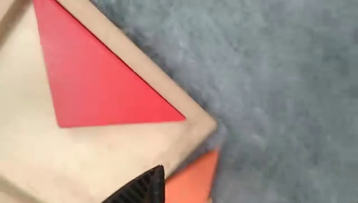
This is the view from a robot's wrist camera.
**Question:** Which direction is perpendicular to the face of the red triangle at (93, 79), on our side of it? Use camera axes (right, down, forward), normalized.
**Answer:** (0.05, 0.18, -0.98)

